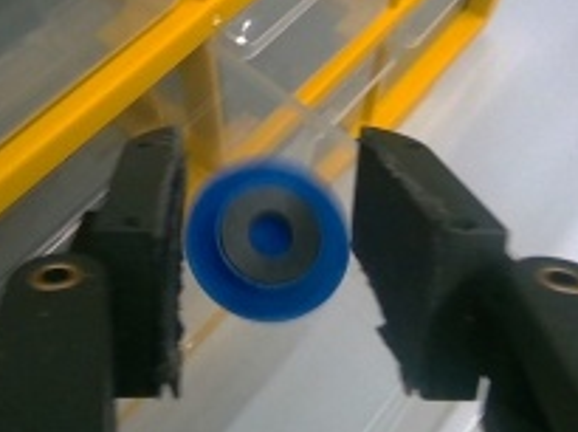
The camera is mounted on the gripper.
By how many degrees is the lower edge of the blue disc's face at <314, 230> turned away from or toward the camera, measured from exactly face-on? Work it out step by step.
Normal (right, down, forward): (0.21, -0.17, -0.96)
Result: 9 deg toward the camera
